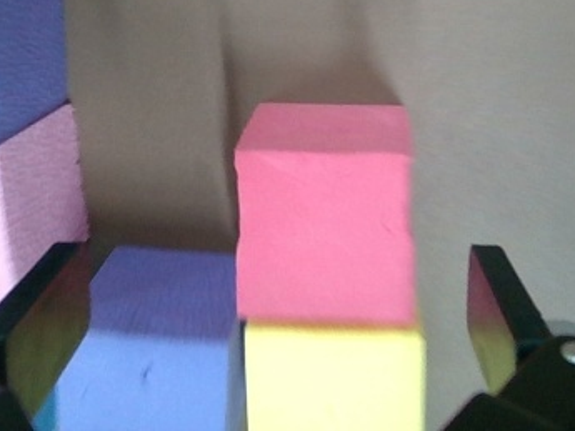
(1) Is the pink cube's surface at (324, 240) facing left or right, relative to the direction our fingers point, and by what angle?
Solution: 1 degree right
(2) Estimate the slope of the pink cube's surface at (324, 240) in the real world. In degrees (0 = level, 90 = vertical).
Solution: 4 degrees
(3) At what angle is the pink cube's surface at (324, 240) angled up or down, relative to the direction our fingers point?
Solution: 3 degrees down
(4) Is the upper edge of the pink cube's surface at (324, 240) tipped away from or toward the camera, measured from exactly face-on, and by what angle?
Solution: 25 degrees toward
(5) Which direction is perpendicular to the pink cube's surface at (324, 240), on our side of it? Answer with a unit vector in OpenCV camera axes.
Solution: [-0.04, 0.39, -0.92]
